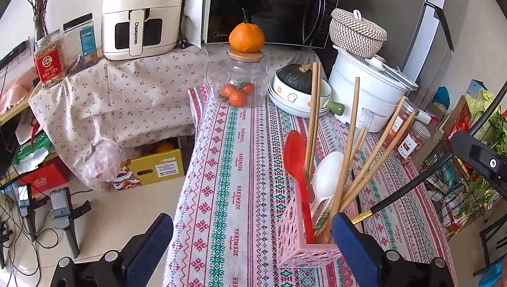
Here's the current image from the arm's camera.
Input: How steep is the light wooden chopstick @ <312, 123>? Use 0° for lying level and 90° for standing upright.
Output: 60°
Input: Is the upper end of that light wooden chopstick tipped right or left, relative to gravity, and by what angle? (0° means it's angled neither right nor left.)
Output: 20° left
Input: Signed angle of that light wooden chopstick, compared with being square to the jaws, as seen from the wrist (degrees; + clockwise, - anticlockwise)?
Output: 1
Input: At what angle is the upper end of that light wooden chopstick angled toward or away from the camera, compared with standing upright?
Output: 24° away
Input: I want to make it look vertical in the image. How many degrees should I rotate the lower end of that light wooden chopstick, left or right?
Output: turn it 5° right
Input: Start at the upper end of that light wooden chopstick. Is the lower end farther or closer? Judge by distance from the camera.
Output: farther
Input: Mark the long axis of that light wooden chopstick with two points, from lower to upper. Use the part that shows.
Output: <304, 185> and <315, 62>
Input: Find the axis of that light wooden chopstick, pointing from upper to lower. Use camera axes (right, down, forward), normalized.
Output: [-0.03, 0.97, 0.25]
